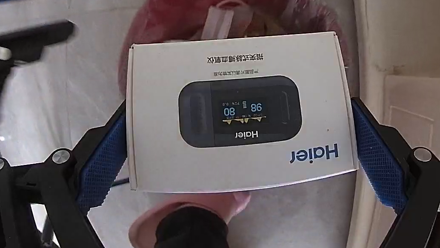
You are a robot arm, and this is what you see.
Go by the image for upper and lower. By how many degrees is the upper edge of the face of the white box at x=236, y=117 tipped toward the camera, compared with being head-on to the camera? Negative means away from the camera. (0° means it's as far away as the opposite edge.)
-3
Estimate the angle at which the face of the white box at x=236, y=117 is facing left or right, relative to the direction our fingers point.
3 deg right
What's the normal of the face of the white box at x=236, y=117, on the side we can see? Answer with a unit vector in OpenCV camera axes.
(-0.04, -0.03, -1.00)
